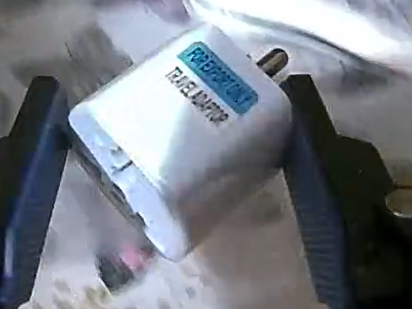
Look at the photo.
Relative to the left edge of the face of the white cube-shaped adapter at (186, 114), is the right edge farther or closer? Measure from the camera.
farther
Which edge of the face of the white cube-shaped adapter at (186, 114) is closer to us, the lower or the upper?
lower
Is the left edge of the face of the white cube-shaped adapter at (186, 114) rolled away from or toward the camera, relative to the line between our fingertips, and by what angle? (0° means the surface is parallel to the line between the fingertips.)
7° toward
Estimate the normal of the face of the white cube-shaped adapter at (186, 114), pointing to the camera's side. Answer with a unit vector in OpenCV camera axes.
x=0.19, y=-0.24, z=-0.95
